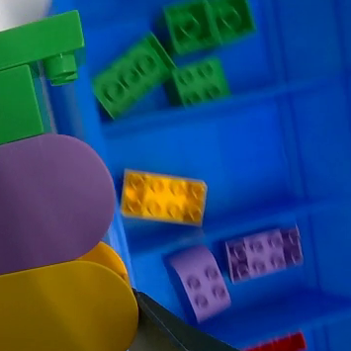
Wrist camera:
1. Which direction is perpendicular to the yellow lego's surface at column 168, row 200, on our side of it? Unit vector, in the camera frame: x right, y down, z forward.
[0.47, -0.13, -0.87]
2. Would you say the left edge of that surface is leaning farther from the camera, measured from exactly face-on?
no
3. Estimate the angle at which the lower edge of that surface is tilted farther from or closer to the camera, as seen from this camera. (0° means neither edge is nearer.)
5° closer to the camera
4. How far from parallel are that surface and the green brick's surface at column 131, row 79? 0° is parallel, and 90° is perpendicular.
4°
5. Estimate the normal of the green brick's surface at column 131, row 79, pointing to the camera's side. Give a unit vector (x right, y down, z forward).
[0.42, -0.10, -0.90]
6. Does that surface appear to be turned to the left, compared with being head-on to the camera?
no
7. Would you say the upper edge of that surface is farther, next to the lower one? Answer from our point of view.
yes
